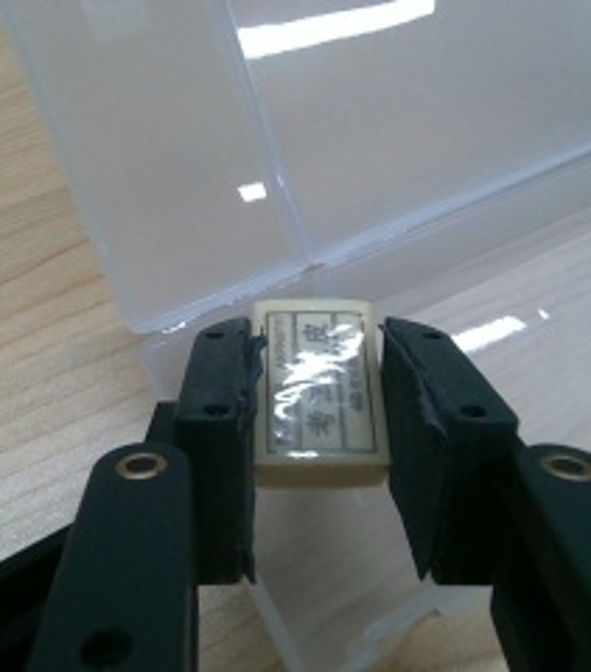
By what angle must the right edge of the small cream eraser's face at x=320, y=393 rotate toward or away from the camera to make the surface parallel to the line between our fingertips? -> Turn it toward the camera by 2°.
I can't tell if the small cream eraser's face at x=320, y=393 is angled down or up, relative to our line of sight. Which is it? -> Up.
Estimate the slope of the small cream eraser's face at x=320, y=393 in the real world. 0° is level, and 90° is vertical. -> 4°.
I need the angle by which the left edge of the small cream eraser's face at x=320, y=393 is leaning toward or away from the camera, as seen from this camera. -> Toward by 9°.
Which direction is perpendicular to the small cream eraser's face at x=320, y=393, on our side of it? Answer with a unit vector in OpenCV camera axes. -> [0.09, -0.55, -0.83]
